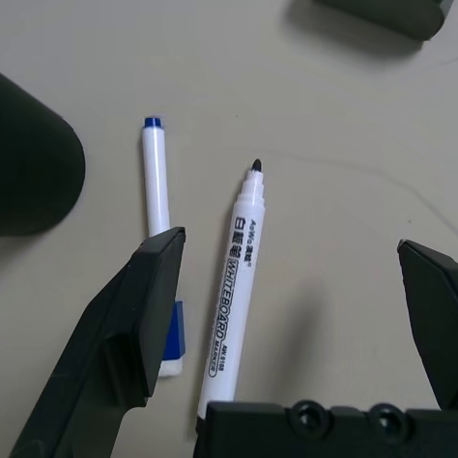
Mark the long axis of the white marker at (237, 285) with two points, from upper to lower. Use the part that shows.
(258, 159) and (213, 424)
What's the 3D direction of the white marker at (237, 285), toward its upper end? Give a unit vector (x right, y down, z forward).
[0.17, -0.98, 0.05]
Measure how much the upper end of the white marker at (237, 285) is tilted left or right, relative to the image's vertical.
right by 10 deg
